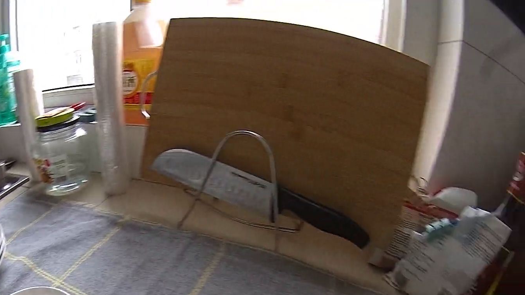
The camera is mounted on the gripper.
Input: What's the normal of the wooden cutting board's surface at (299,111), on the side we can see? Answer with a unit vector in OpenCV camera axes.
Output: (-0.19, -0.06, -0.98)
